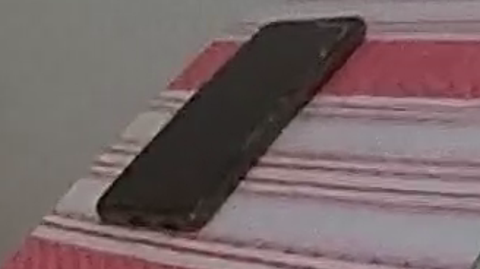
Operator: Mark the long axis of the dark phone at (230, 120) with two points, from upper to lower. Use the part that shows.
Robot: (351, 3) and (119, 245)
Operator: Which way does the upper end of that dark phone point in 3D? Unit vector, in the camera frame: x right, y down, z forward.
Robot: [0.59, -0.58, 0.57]
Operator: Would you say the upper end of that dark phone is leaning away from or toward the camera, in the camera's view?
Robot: Away from the camera.
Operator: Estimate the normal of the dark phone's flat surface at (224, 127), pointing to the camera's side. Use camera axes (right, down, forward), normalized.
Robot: [-0.37, -0.82, -0.44]
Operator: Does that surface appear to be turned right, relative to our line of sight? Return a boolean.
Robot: False
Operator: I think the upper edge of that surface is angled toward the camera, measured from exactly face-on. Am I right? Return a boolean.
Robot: False
